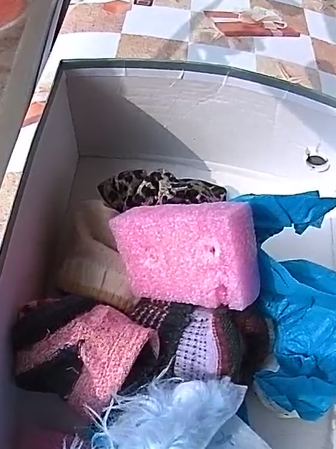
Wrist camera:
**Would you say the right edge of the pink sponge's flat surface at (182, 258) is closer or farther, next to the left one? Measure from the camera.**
closer

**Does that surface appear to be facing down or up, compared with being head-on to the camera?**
down

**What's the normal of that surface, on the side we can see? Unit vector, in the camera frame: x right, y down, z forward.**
(-0.56, 0.38, -0.74)

